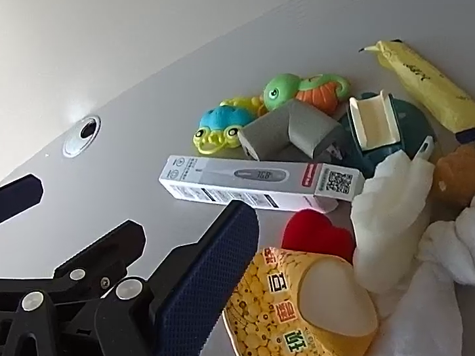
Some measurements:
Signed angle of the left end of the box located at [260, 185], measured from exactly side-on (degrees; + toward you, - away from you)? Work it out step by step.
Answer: Ends: left [159, 175]; right [363, 190]
Axis, right to left (right, down, forward): [-0.83, -0.05, 0.56]
Result: -33
